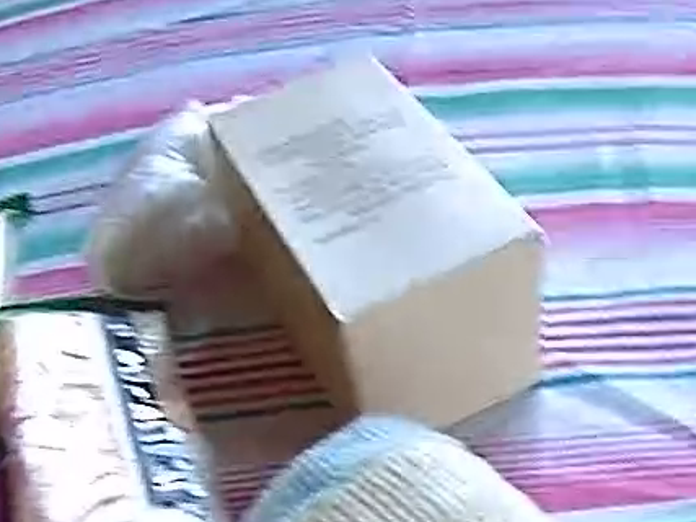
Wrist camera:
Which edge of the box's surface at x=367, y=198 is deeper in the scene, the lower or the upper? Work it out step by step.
Normal (right, down, forward): x=-0.16, y=-0.72, z=-0.67
Result: upper
